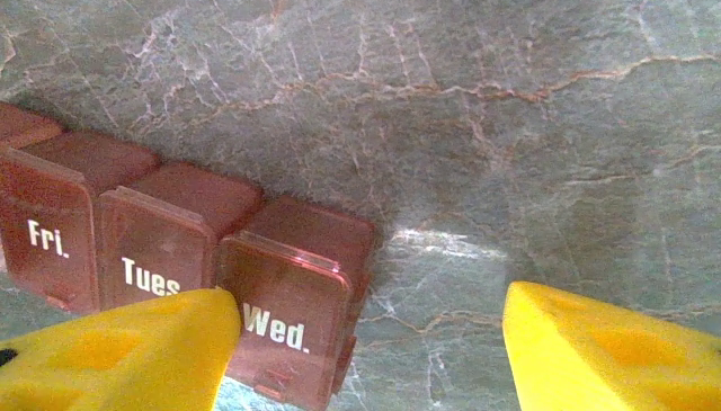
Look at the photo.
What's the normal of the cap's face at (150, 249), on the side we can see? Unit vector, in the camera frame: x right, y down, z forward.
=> x=-0.26, y=0.44, z=-0.86
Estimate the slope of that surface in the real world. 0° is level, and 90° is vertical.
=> 2°
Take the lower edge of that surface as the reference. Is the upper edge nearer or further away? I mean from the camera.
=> nearer
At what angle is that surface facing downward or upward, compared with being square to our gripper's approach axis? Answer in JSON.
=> {"direction": "up", "degrees": 8}
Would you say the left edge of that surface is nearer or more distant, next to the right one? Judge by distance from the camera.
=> more distant
